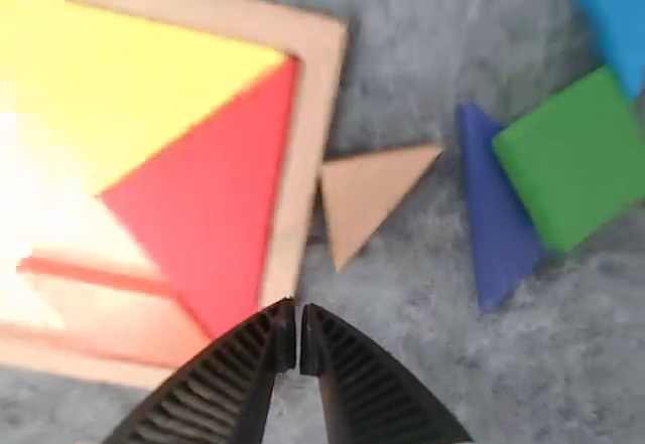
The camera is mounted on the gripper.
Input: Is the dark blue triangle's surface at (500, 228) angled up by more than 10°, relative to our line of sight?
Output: Nope
